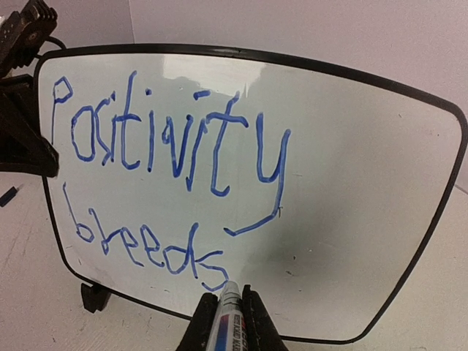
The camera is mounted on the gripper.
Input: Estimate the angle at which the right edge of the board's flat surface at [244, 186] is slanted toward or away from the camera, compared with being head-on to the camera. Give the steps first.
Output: Normal (right, down, forward): [-0.18, 0.36, -0.92]
Result: 9° toward
